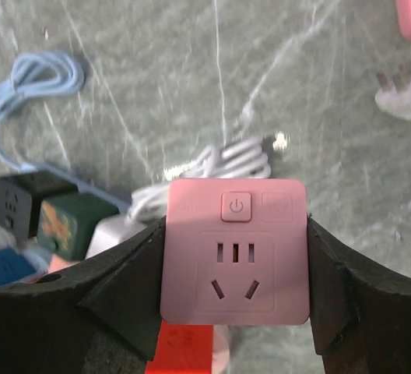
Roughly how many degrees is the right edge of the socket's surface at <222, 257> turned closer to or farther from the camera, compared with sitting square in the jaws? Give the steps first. Normal (right, down, forward): (-0.15, -0.26, -0.95)
Line between the fingertips: (0.99, 0.00, -0.15)
Result: 0°.
